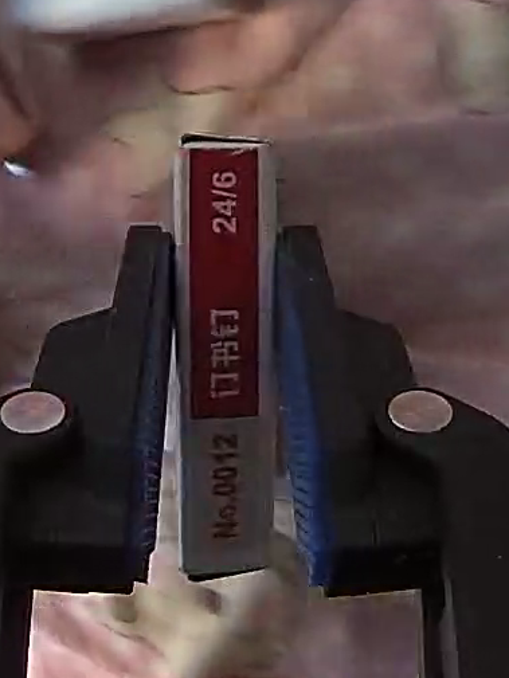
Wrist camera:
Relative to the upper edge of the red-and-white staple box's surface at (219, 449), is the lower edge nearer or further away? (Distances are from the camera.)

Further away.

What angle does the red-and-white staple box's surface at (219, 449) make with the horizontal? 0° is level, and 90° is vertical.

33 deg.

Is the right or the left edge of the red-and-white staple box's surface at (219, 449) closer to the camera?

Left.

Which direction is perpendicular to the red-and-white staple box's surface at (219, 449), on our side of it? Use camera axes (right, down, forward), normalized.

(0.24, 0.26, -0.94)

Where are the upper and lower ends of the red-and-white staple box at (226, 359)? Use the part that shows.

(222, 136) and (230, 580)

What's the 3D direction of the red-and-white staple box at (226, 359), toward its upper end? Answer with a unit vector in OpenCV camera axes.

(-0.02, -0.97, -0.22)

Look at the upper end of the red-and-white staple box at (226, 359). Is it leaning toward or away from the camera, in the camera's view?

Toward.

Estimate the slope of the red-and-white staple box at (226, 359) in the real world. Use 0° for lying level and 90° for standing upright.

1 deg.

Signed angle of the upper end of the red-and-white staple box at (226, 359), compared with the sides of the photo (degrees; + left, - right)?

1

